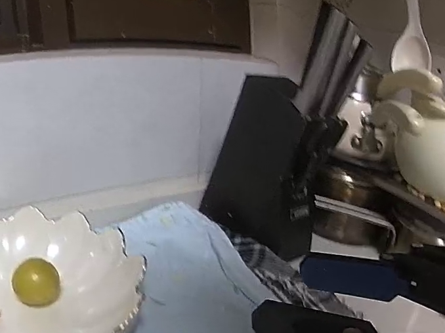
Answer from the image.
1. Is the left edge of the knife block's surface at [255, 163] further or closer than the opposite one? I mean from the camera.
further
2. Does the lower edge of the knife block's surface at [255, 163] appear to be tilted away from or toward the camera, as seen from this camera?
away from the camera
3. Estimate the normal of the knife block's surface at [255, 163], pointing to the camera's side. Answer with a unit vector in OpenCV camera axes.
[-0.73, 0.13, -0.67]
